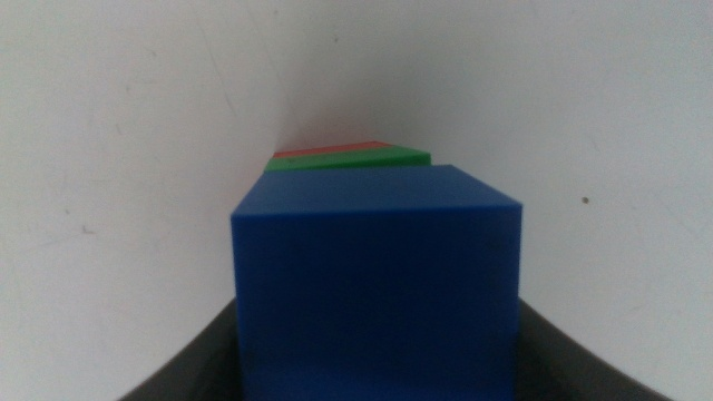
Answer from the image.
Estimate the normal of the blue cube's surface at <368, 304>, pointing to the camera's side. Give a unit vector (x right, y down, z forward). (0.14, 0.18, -0.97)
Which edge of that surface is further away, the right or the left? right
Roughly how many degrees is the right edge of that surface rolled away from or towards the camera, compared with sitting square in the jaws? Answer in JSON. {"direction": "away", "degrees": 9}
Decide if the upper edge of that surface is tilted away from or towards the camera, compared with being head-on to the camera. towards
